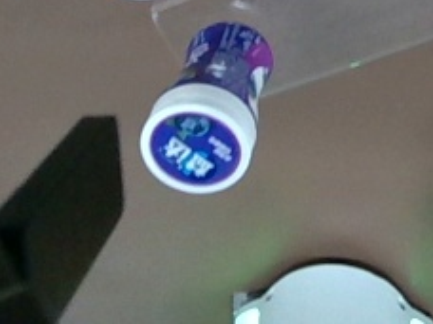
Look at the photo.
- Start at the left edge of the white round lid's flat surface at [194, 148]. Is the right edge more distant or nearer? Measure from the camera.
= Nearer.
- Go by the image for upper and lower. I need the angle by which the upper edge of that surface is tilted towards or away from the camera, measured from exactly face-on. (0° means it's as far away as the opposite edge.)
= Towards by 34°.
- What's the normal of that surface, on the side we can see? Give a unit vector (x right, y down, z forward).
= (-0.20, 0.56, -0.80)
